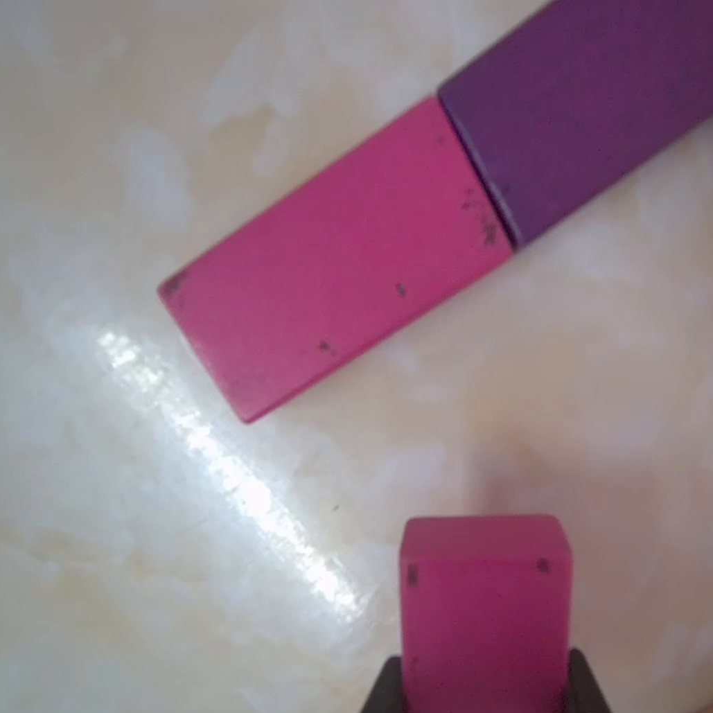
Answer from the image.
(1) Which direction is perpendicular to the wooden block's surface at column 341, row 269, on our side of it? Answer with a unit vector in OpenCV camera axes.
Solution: (-0.22, 0.09, -0.97)
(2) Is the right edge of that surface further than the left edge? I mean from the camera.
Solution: no
